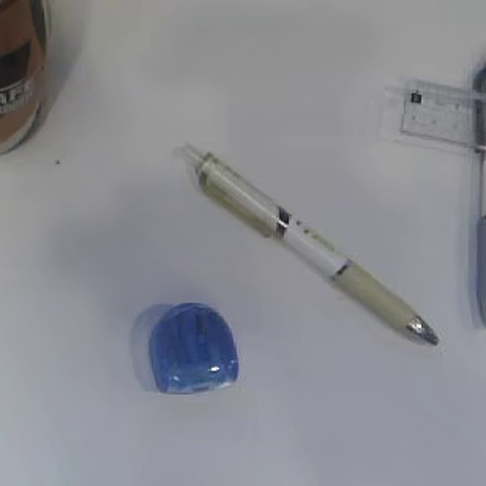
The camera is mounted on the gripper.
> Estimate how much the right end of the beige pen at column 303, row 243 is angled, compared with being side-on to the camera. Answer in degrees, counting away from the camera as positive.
4
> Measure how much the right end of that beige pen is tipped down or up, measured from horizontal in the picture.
37 degrees down
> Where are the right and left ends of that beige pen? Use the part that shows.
column 437, row 343 and column 181, row 151
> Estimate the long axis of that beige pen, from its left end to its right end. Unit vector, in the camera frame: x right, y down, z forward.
(0.78, 0.63, 0.01)
